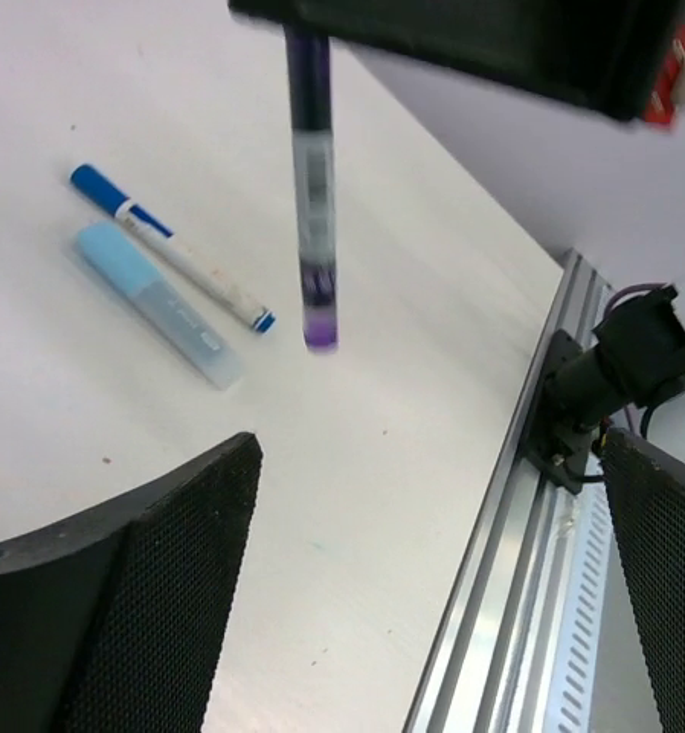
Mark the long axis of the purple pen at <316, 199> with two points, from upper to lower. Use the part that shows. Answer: <308, 29> and <323, 349>
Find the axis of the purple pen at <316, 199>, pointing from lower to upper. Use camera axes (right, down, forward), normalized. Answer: x=-0.02, y=-0.81, z=-0.58
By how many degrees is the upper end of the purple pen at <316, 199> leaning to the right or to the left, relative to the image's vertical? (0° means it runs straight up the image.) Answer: To the left by 3 degrees
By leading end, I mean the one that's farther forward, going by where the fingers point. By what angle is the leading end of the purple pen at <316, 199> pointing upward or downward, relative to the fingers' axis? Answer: Upward by 75 degrees
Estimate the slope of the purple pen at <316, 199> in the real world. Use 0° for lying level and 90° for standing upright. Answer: 53 degrees
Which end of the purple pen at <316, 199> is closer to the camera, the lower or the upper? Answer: The upper end
